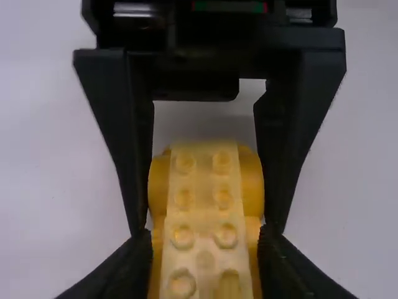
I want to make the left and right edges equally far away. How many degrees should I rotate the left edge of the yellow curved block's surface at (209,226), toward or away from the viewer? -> turn it 1° toward the viewer
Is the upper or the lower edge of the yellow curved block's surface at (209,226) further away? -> the upper edge
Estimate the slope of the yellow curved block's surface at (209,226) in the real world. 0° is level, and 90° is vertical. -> 4°
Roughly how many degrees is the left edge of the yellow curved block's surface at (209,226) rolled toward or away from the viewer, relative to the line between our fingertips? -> 1° away from the viewer
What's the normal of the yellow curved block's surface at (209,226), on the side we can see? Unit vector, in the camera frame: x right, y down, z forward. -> x=-0.05, y=-0.58, z=-0.81
